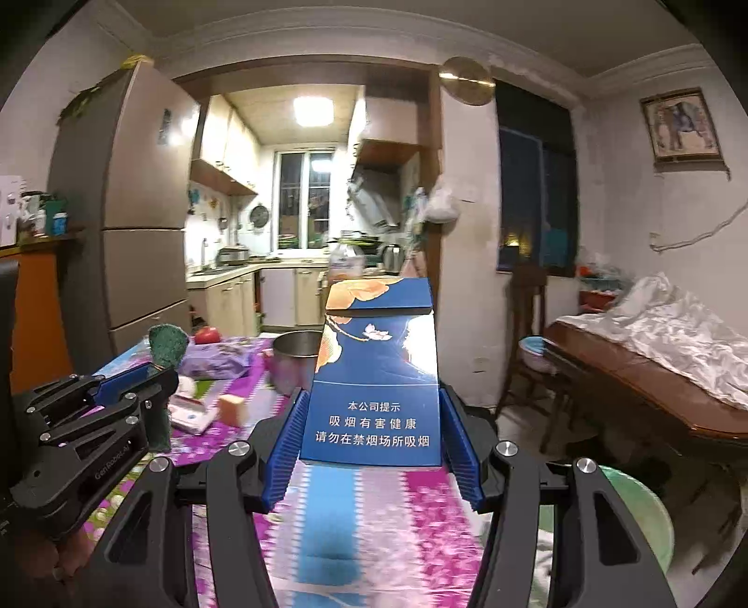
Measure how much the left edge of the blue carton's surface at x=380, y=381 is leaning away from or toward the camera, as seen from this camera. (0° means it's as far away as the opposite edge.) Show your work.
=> Normal (right, down, forward): x=-0.07, y=-0.67, z=-0.74
Result: away by 3 deg
